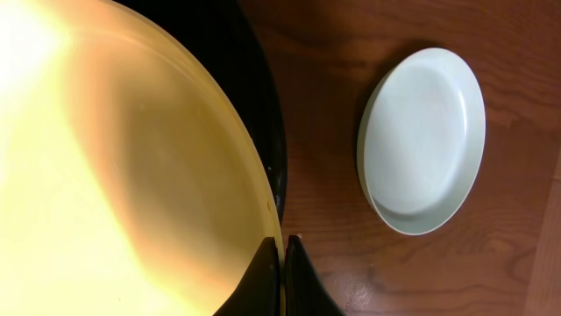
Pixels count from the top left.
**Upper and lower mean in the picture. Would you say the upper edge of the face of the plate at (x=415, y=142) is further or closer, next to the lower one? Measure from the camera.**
Closer.

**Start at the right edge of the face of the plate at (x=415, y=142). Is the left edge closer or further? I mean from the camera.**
Closer.

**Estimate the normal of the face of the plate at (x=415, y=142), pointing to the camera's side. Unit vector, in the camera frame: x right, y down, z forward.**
x=0.46, y=0.15, z=-0.87

